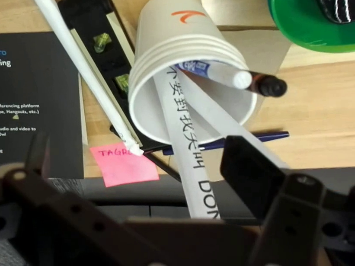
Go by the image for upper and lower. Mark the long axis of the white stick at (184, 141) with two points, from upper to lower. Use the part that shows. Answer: (164, 69) and (205, 220)
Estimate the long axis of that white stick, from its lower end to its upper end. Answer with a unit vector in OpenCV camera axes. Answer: [-0.23, -0.94, 0.25]
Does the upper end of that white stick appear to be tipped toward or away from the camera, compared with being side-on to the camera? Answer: away
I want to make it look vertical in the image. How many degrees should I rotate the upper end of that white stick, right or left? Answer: turn it right by 15°
